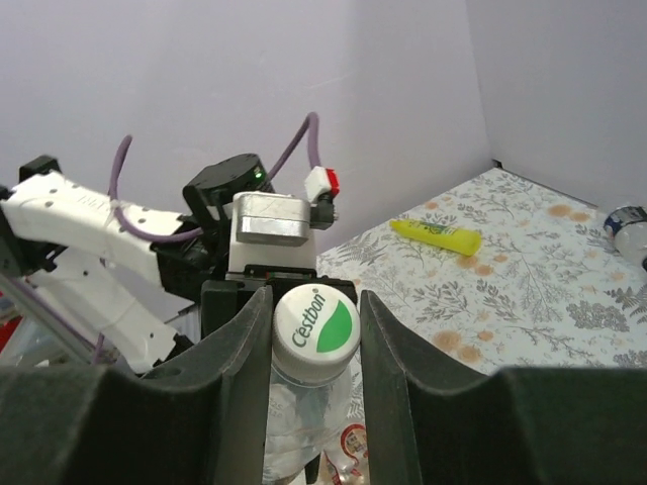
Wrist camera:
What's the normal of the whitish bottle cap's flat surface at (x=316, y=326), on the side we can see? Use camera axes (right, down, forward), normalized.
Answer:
x=0.16, y=-0.60, z=-0.78
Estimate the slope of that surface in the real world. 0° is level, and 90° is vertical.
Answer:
35°
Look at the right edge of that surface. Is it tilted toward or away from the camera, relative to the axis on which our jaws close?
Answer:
Away from the camera
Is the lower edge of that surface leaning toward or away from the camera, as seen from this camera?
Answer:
Toward the camera
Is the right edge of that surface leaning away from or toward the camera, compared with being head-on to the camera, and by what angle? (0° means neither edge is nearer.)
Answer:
9° away from the camera
